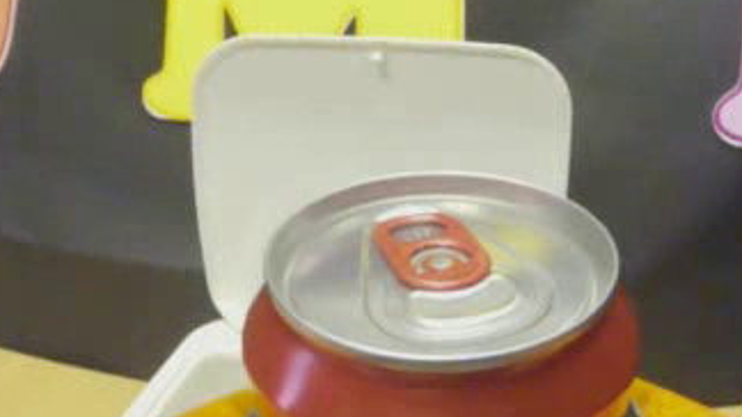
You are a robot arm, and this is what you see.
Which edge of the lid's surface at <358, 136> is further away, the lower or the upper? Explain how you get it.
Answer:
Normal (right, down, forward): (-0.10, 0.39, -0.91)
Result: the lower edge
